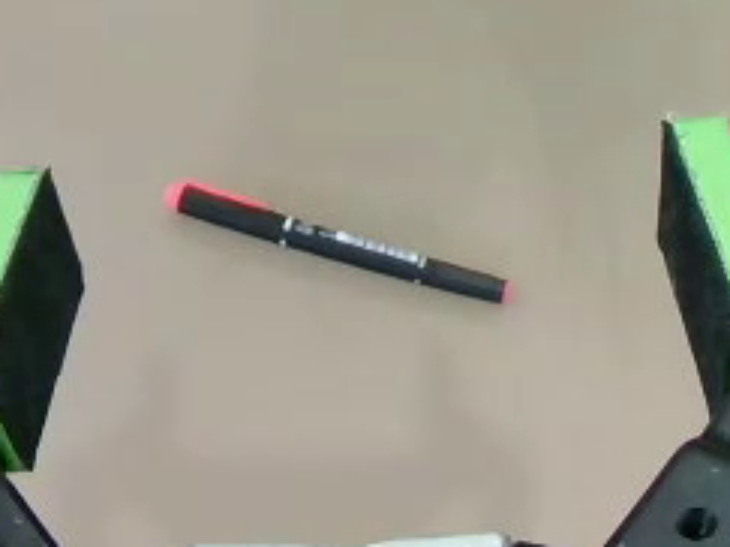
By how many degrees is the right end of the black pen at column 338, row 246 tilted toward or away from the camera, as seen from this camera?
Toward by 6°
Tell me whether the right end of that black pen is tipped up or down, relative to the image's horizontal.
Down
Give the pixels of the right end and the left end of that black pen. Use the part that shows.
column 510, row 295 and column 169, row 191
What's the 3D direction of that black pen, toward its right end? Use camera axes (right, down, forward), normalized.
[0.95, 0.29, -0.07]
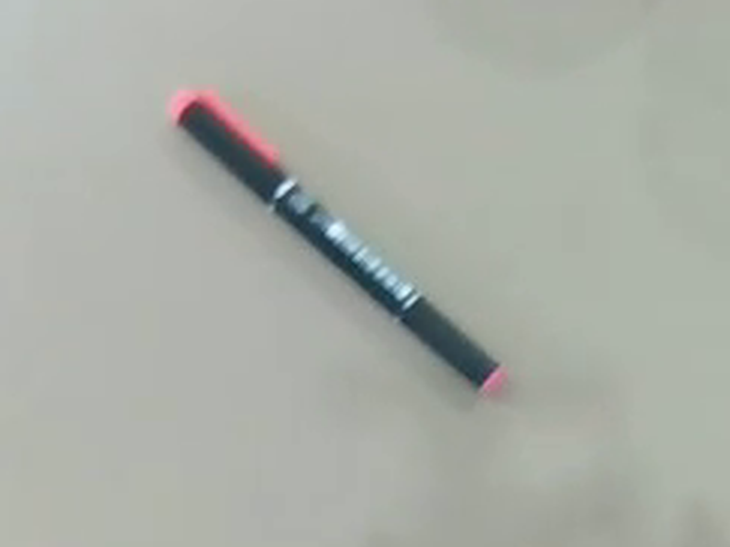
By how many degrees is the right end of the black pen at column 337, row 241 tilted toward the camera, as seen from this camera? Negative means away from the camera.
16
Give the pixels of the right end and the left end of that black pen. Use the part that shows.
column 497, row 388 and column 179, row 93
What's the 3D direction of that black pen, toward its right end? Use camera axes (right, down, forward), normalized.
[0.72, 0.66, -0.22]
